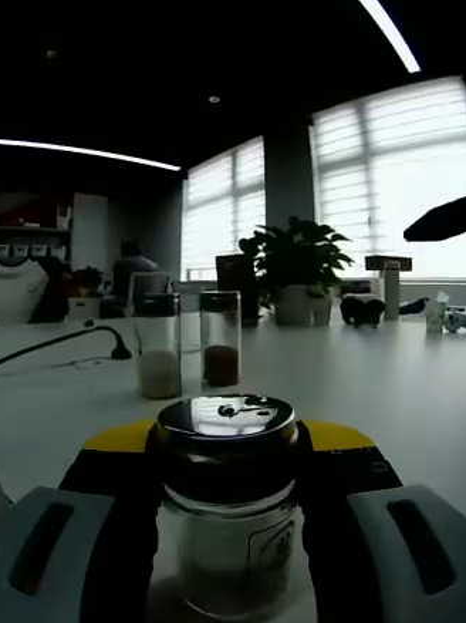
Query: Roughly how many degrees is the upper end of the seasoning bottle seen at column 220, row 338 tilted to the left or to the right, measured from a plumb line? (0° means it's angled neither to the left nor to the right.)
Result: 0°
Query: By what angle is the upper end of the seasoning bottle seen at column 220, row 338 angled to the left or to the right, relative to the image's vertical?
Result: 1° to the left
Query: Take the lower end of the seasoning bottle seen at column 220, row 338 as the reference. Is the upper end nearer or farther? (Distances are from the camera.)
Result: nearer
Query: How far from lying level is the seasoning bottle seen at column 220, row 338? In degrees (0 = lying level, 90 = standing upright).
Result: 90°
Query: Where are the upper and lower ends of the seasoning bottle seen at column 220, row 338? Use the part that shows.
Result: column 220, row 291 and column 221, row 385
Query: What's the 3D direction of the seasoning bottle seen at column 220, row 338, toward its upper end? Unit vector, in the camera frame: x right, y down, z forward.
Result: x=0.00, y=-1.00, z=-0.09
